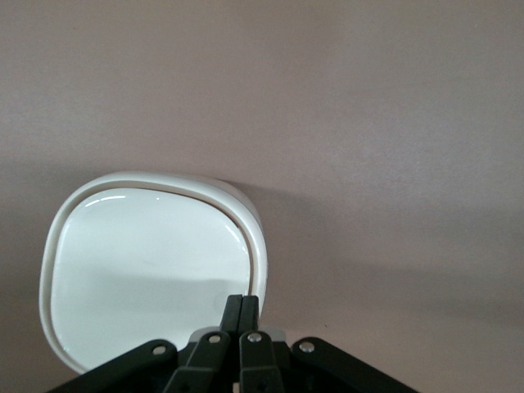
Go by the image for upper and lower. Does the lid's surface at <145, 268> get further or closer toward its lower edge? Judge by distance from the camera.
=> further
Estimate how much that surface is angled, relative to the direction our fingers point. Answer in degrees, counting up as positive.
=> -2
